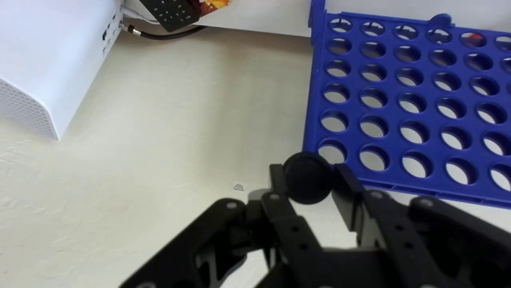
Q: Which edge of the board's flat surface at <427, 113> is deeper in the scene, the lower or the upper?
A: the upper edge
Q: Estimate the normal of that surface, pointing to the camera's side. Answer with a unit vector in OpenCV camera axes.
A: x=-0.03, y=-0.44, z=-0.90
